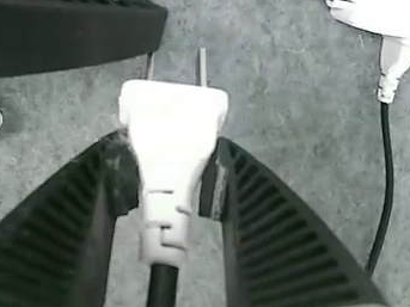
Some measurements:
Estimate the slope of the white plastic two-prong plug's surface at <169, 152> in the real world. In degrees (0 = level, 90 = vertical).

19°.

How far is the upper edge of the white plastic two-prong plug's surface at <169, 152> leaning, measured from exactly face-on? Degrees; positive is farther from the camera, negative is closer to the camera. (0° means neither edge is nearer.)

-5

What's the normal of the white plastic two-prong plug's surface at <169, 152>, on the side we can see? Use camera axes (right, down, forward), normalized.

x=0.01, y=0.08, z=-1.00

